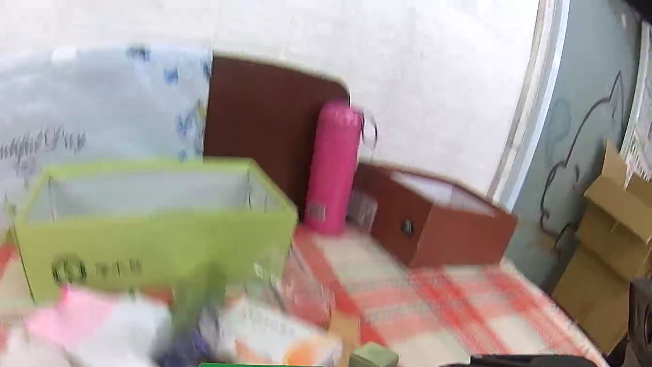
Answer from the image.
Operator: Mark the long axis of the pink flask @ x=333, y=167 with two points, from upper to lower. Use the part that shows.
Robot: x=342, y=100 and x=323, y=233
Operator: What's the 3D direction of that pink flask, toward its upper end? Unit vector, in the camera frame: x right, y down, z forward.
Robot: [0.15, -0.97, -0.19]
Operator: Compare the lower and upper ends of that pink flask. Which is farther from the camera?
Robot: the lower end
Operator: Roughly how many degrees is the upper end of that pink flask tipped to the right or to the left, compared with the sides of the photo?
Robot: 8 degrees to the right
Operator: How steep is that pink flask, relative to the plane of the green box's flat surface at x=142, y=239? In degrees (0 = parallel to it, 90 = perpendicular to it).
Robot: 9 degrees
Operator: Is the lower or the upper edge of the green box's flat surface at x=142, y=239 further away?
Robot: the lower edge
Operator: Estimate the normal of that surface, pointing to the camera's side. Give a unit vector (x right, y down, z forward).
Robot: [0.44, 0.40, -0.81]
